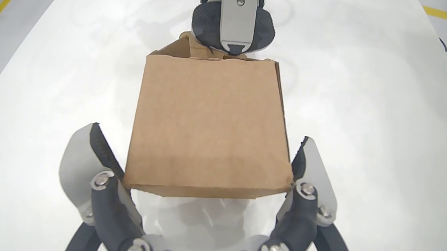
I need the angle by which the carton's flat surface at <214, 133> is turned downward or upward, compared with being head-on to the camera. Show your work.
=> Normal (right, down, forward): [0.10, -0.44, -0.89]
Result: 24 degrees up.
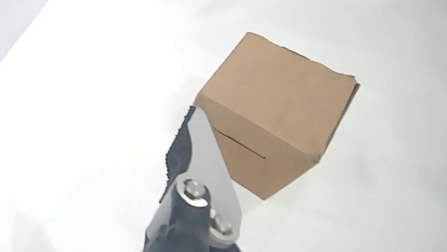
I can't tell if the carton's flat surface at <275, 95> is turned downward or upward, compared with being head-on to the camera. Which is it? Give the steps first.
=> Normal (right, down, forward): [0.28, -0.49, -0.83]
Result: Up.
